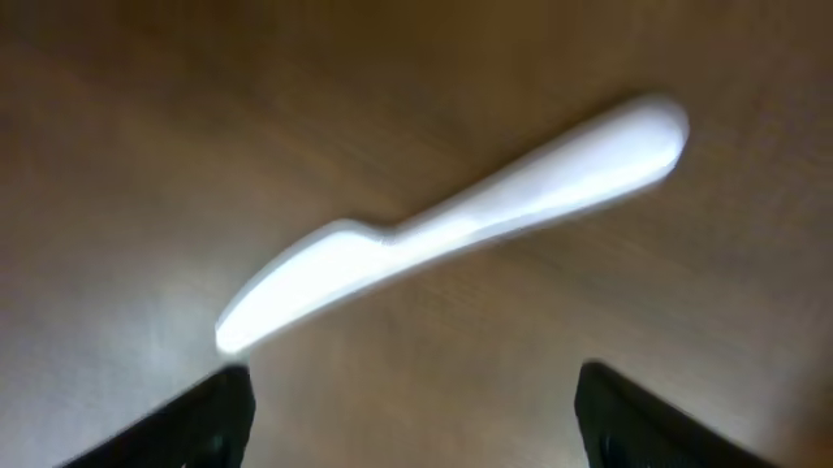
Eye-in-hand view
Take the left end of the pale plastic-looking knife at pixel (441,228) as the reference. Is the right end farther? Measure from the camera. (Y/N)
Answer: N
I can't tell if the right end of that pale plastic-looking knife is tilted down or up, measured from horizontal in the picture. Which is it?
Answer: up
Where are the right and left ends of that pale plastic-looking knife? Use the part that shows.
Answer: (691,127) and (207,322)
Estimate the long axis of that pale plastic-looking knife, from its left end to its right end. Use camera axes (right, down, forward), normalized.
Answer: x=0.90, y=-0.36, z=-0.25
